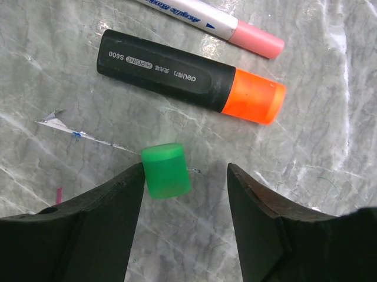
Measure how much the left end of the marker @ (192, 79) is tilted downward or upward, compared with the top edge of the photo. upward by 17 degrees
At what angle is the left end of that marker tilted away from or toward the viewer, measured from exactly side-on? toward the viewer by 4 degrees
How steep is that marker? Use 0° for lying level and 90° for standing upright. 4 degrees
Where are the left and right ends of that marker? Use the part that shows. (99, 50) and (280, 107)
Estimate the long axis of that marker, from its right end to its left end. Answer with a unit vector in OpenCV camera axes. [-0.96, -0.27, -0.12]
